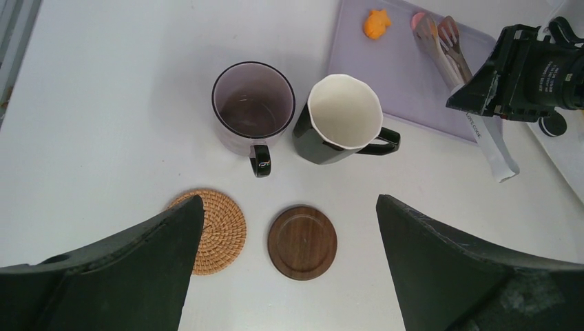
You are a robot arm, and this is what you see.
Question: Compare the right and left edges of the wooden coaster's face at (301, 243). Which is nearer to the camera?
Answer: the left edge

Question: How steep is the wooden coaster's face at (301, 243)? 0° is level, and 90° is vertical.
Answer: 0°

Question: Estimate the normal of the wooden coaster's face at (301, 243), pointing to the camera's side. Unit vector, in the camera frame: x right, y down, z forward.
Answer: (0.22, -0.24, -0.94)

